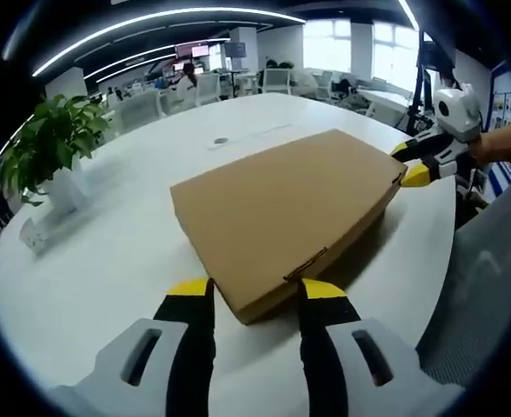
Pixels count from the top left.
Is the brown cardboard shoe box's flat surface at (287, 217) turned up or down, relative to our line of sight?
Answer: Up
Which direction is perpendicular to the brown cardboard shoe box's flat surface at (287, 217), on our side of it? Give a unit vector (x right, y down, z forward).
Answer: (-0.06, -0.70, -0.71)
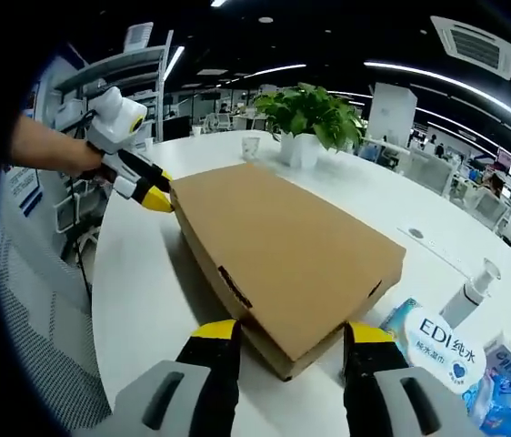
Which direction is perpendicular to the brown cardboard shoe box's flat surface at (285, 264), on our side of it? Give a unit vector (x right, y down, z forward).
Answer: (-0.03, -0.83, -0.56)
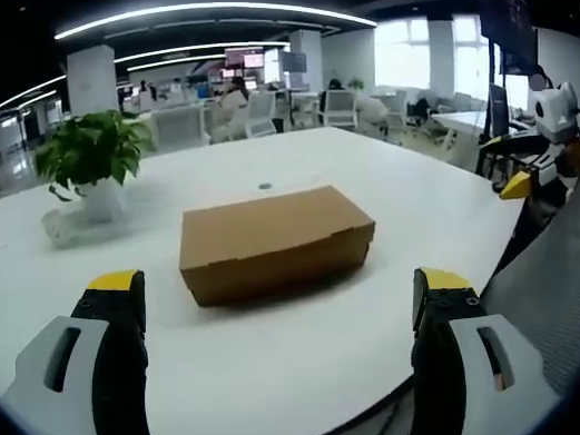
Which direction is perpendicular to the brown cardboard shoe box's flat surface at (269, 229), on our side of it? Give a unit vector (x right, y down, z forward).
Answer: (-0.04, -0.83, -0.55)
